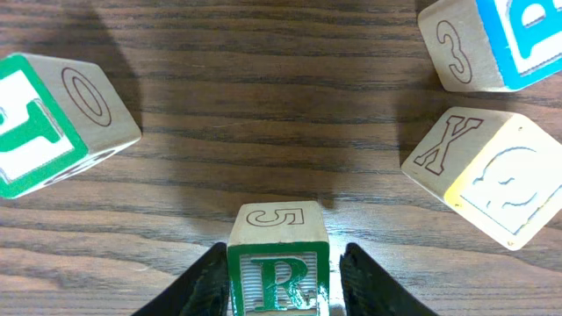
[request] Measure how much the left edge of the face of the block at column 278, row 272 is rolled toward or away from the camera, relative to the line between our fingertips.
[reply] toward the camera by 1 deg
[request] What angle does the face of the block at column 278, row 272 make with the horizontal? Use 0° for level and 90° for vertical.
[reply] 3 deg
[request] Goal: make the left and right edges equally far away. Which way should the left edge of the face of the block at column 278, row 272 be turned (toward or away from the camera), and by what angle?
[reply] turn it away from the camera by 1 deg
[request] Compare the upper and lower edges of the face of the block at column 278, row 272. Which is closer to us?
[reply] the upper edge
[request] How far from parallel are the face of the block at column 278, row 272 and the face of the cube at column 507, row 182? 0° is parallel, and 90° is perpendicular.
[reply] 3 deg
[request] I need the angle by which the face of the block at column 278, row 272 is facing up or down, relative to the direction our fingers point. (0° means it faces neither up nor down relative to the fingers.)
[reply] up by 10 deg
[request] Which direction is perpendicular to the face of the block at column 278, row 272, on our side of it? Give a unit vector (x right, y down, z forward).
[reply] x=0.02, y=0.27, z=-0.96
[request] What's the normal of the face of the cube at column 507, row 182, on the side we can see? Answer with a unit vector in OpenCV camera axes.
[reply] x=0.00, y=0.22, z=-0.98
